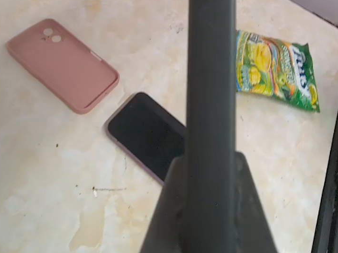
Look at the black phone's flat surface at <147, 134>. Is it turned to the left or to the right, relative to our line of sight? Right
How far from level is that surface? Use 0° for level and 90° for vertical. 2°
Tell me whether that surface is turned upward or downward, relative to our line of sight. Up
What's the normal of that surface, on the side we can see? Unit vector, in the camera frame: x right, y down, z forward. (0.21, -0.46, -0.87)
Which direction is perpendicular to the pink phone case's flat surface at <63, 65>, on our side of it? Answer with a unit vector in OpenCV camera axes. (0.21, -0.48, -0.85)
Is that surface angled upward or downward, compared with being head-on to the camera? Up
